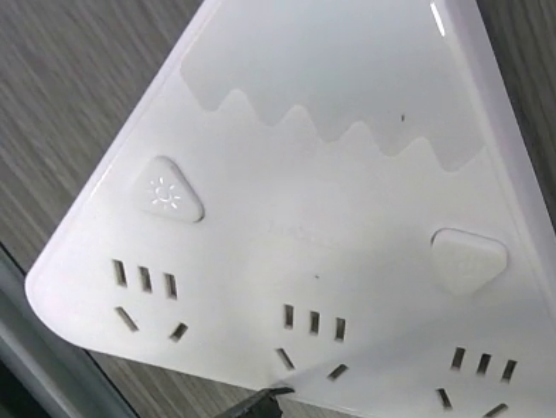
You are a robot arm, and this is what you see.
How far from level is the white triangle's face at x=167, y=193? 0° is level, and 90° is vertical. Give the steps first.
Normal (right, down, forward): x=-0.36, y=0.23, z=-0.90
Up: x=-0.37, y=0.22, z=-0.90
Result: 1 deg

